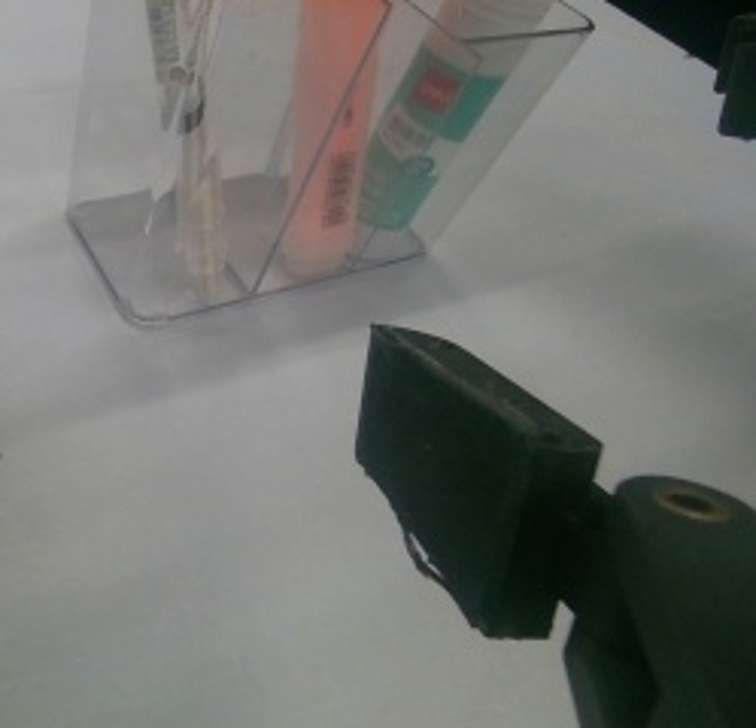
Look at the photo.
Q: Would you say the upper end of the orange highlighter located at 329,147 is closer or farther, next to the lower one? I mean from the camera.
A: closer
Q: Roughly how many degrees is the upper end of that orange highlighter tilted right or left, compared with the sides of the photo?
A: right by 5 degrees
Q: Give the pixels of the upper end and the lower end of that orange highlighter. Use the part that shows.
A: 341,0 and 318,278
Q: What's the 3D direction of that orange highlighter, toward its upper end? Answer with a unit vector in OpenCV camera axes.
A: [0.12, -0.43, -0.90]
